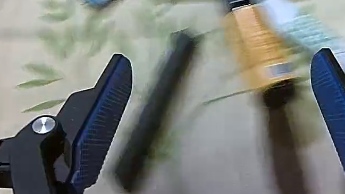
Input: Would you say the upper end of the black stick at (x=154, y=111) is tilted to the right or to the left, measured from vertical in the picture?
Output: right
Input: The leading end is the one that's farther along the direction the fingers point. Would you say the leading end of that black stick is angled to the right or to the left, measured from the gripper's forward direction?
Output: right
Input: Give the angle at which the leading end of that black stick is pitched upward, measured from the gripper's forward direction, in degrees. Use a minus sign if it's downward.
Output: 30
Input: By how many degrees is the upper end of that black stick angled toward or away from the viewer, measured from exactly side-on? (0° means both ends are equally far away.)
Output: 17 deg away
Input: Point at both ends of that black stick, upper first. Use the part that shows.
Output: (x=190, y=33) and (x=119, y=188)
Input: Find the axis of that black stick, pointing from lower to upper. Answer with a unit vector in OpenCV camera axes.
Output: x=0.38, y=-0.86, z=0.33
